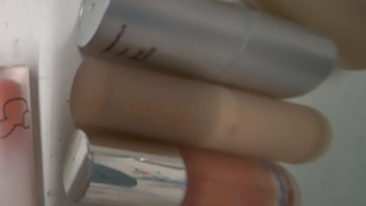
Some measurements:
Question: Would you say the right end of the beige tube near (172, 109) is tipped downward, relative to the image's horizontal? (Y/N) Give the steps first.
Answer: Ends: right (329, 143); left (72, 87)
Result: Y

